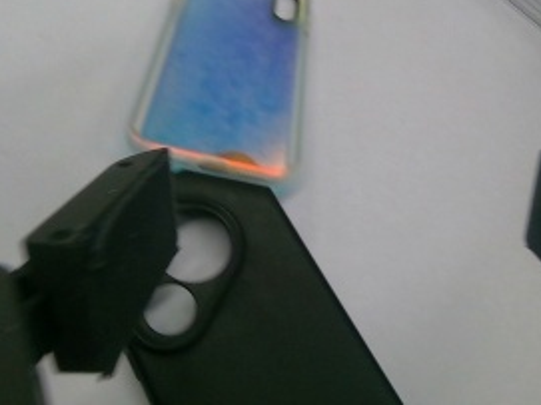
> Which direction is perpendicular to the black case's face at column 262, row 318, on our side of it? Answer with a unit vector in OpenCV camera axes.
(0.20, -0.39, -0.90)
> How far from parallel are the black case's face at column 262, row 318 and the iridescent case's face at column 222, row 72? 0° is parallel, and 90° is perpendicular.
1°
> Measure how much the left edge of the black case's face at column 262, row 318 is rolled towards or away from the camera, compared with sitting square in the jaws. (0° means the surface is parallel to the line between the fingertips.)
16° towards
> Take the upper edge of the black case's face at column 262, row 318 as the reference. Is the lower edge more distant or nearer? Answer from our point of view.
nearer
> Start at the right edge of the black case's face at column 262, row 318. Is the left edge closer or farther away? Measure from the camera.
closer
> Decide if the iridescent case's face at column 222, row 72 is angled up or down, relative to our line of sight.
up
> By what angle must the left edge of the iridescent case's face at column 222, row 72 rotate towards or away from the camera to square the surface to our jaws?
turn it 16° away from the camera
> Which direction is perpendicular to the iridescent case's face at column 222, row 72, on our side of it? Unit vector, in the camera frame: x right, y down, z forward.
(0.21, -0.39, -0.90)
